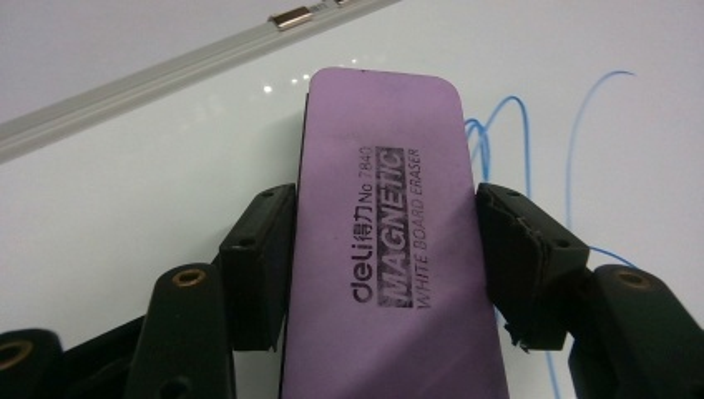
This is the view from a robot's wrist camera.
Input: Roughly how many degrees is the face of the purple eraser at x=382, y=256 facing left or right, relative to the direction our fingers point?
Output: right by 7°
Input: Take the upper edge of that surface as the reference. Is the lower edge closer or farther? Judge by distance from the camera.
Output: closer
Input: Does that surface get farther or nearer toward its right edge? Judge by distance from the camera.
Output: farther
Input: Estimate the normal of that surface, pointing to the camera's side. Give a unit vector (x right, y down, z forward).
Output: [0.08, -0.44, -0.89]
